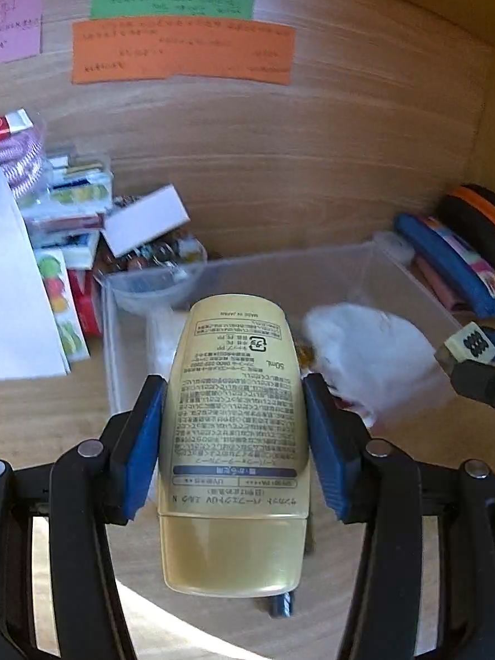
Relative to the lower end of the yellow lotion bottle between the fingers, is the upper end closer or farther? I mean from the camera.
Farther.

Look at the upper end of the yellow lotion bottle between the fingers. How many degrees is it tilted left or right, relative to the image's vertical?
0 degrees.

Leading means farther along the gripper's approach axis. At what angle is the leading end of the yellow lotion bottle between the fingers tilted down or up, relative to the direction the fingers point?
39 degrees up.

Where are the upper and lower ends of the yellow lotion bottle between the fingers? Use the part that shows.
(x=237, y=295) and (x=235, y=597)

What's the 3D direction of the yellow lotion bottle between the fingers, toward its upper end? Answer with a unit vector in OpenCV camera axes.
[-0.01, -0.86, 0.50]

